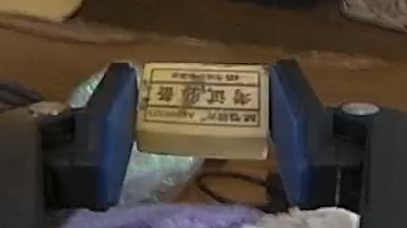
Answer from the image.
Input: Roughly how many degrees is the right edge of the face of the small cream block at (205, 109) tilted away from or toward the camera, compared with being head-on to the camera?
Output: 2° toward the camera
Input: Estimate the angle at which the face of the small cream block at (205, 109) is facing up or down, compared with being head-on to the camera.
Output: 25° up
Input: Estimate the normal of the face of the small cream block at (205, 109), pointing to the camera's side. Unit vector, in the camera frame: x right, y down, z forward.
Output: [-0.04, -0.42, -0.90]
